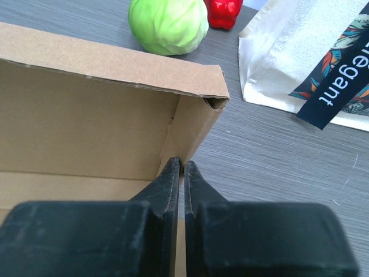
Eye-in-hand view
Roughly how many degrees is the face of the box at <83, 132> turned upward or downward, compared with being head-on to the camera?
Down by 46°
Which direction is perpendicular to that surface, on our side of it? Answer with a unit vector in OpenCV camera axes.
x=0.08, y=0.72, z=-0.69
